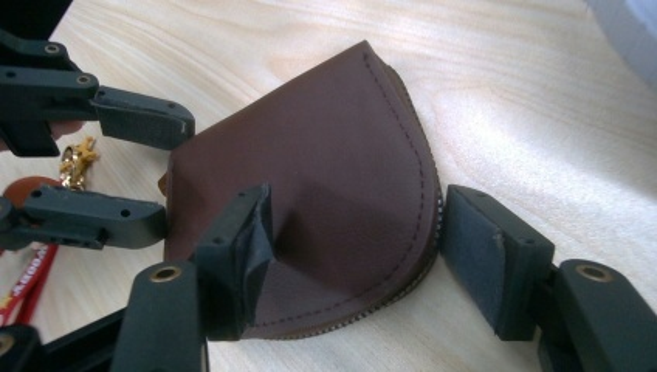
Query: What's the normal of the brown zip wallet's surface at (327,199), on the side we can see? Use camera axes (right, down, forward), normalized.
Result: (-0.45, -0.24, -0.86)
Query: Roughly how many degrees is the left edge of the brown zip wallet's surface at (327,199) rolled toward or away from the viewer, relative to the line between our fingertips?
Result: Away from the viewer by 27 degrees.
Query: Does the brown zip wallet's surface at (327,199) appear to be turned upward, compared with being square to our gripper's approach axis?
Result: Yes.
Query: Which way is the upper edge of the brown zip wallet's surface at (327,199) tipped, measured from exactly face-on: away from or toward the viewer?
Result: Away from the viewer.
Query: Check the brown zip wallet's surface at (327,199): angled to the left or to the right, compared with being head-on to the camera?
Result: To the left.
